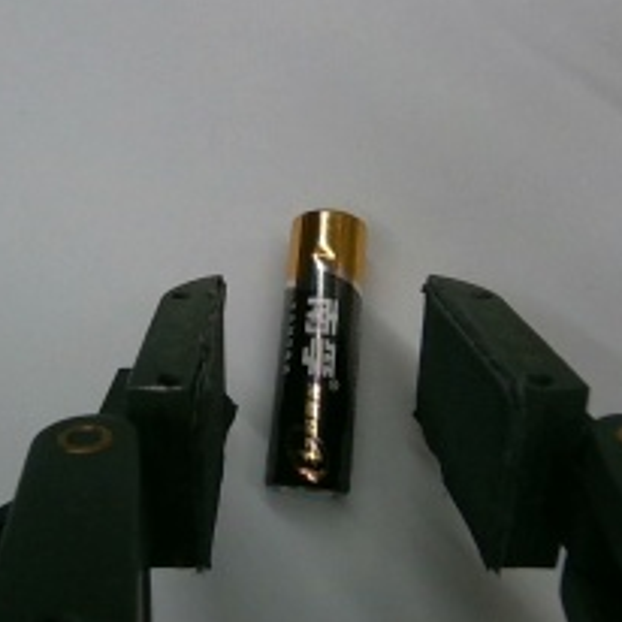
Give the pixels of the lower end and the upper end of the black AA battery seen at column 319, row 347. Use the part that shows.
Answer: column 306, row 489 and column 331, row 210
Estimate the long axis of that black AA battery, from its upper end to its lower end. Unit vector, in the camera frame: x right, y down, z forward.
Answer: x=-0.09, y=0.94, z=-0.33
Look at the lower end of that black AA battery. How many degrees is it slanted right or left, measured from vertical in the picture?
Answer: Left by 5 degrees.
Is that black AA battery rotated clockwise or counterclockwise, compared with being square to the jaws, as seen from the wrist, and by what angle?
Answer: Clockwise by 8 degrees.
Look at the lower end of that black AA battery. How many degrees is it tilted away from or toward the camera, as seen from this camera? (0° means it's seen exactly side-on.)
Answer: Toward by 17 degrees.
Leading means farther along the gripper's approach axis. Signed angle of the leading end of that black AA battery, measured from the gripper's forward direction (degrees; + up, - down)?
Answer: 51
